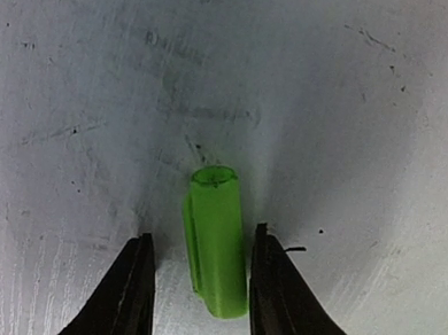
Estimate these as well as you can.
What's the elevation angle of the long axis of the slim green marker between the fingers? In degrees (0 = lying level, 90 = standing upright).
1°.
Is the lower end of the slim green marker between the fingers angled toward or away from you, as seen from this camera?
Away from me.
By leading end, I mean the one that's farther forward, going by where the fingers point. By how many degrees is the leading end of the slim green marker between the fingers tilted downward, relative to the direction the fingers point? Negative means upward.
-71
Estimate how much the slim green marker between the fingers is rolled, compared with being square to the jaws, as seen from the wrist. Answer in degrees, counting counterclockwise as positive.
4
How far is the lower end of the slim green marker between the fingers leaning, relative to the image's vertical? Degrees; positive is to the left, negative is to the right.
-5
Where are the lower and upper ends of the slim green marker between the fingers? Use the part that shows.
[222, 318] and [210, 166]
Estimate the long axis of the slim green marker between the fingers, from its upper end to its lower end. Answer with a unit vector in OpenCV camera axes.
(0.06, 0.91, 0.40)
